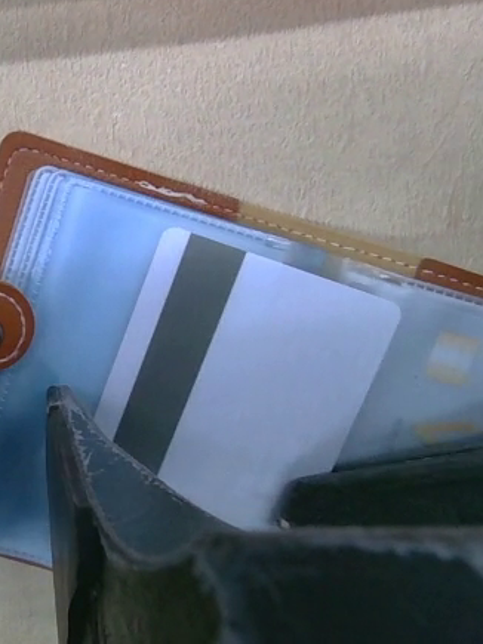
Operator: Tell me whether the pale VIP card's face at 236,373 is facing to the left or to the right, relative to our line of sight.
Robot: right
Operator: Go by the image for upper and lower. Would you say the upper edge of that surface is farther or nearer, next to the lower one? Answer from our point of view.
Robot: nearer
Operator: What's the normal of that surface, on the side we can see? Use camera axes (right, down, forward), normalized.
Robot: (0.30, 0.13, -0.94)
